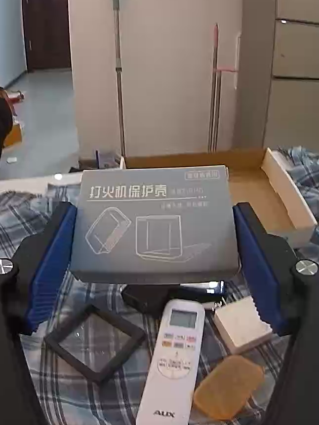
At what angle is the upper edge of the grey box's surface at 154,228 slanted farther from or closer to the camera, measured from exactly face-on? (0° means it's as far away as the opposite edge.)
21 deg farther from the camera.
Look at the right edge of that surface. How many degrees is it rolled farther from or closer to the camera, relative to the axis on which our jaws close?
5 deg closer to the camera.
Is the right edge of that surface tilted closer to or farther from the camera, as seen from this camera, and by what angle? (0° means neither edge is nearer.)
4 deg closer to the camera.
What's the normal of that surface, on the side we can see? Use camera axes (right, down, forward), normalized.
x=-0.06, y=-0.41, z=-0.91
